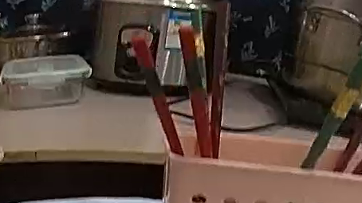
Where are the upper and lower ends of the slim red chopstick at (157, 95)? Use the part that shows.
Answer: (136, 35) and (179, 156)
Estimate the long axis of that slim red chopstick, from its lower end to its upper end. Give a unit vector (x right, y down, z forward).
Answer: (-0.27, -0.87, -0.40)
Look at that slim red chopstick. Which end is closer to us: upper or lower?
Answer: upper
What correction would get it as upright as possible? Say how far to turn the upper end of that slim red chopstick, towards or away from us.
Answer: turn it 12° away from us
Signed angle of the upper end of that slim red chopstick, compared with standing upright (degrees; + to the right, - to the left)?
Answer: -21
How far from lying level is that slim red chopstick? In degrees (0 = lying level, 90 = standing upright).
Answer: 66°
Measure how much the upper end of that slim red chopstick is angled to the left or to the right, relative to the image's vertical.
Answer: 19° left
